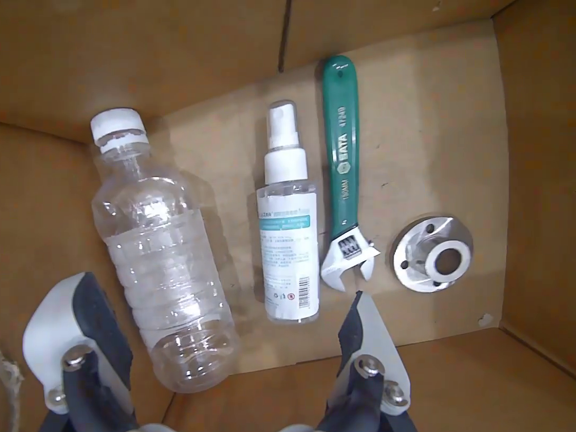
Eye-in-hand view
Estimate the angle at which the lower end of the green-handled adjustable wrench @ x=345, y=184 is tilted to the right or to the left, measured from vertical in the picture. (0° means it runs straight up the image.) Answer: 3 degrees right.
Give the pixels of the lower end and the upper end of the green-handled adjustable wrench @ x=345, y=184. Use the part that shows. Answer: x=349, y=291 and x=335, y=56
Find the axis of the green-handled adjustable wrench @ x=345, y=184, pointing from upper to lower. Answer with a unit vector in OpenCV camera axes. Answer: [0.13, 0.99, 0.09]
